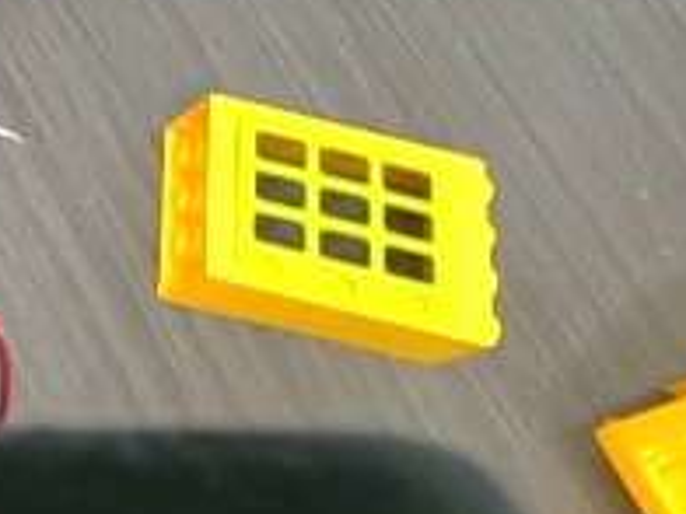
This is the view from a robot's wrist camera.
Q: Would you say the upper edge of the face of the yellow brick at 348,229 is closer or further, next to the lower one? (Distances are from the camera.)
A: further
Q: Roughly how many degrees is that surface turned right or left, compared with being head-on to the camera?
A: right by 34 degrees
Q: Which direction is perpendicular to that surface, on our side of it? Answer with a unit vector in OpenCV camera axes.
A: (0.53, -0.27, -0.80)
